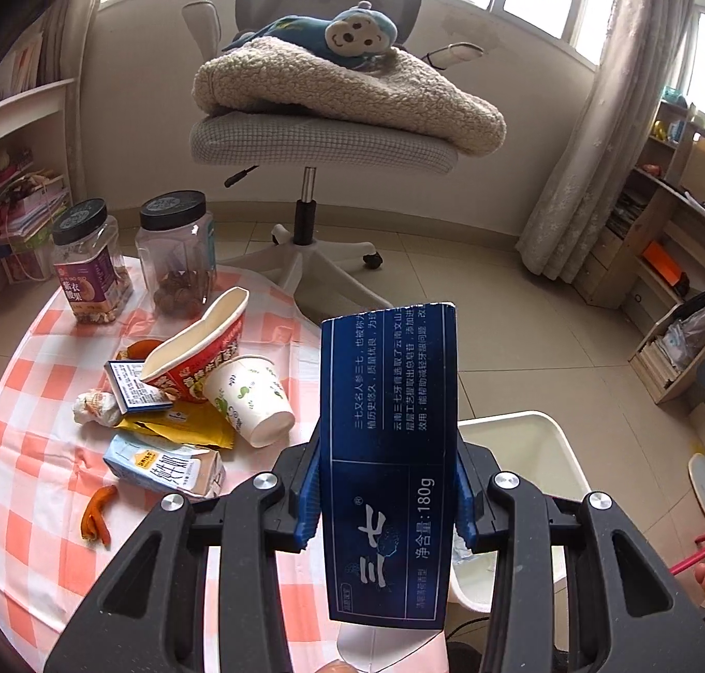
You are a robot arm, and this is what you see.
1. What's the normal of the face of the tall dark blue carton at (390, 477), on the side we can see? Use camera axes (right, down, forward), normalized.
x=-0.27, y=-0.21, z=-0.94
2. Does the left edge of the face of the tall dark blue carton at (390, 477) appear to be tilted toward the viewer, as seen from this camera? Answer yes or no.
no
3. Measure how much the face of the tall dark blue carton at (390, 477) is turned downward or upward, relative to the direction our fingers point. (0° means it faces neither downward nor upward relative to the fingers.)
upward by 27 degrees
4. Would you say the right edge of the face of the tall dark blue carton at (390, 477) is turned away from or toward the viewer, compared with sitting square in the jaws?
toward the viewer
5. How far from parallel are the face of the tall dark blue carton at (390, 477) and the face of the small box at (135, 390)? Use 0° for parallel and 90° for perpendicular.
75 degrees
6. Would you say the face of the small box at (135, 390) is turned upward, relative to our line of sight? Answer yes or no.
yes
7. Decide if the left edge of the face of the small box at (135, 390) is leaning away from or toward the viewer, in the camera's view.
toward the viewer
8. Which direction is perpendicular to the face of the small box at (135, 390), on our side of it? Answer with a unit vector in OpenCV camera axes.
x=0.42, y=-0.88, z=-0.21
